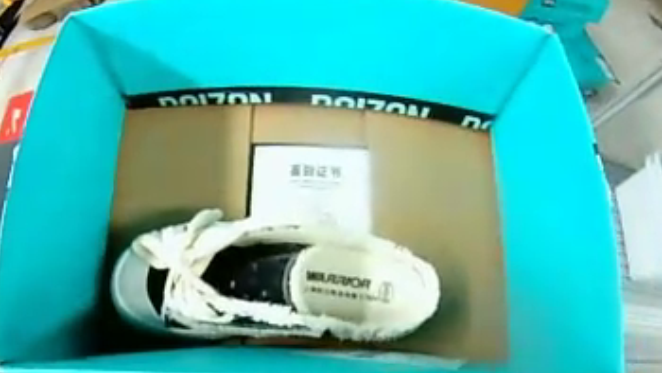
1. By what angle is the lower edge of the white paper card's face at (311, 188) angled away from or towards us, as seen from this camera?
23° towards
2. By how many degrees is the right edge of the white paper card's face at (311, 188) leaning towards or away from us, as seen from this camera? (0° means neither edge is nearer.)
1° away
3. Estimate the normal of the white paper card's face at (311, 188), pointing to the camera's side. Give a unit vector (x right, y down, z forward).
(0.06, -0.39, -0.92)
